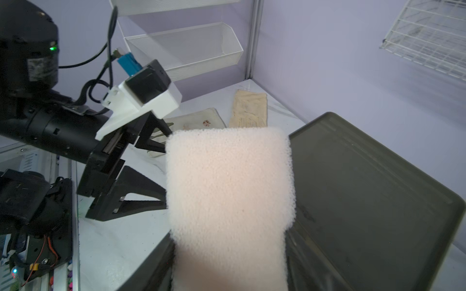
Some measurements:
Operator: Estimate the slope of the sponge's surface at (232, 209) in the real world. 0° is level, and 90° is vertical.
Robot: 34°
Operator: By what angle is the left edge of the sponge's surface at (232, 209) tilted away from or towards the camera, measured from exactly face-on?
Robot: Towards the camera by 6°
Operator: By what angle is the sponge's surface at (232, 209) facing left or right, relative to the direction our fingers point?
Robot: Right by 6°
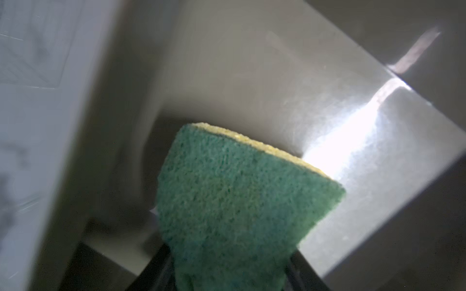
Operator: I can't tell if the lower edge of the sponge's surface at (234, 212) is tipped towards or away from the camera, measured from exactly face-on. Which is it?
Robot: Away from the camera
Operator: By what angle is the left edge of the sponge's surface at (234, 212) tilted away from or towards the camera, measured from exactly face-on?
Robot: Away from the camera by 1°
